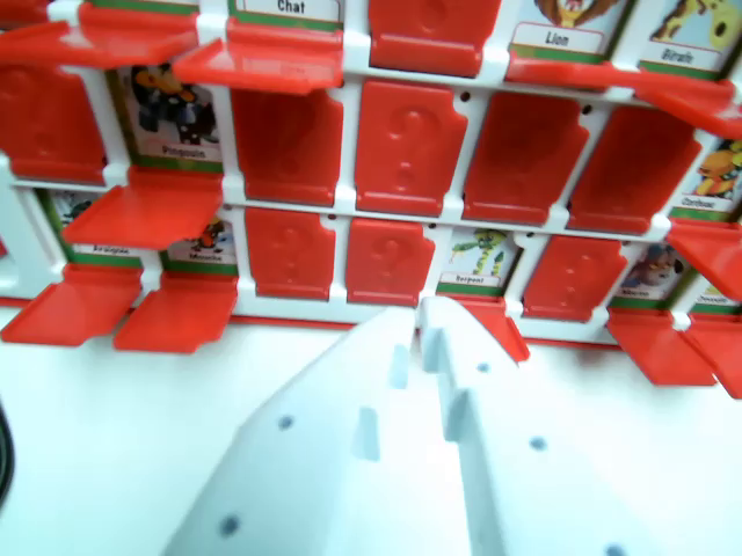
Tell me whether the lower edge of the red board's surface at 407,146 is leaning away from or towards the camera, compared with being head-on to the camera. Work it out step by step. Normal (right, down, forward): [-0.01, 0.67, -0.74]
Result: Away from the camera.
